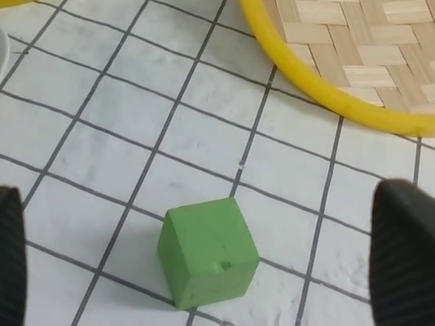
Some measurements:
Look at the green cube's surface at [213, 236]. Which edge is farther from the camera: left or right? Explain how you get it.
Normal (right, down, forward): [0.20, -0.59, -0.79]
Result: the right edge

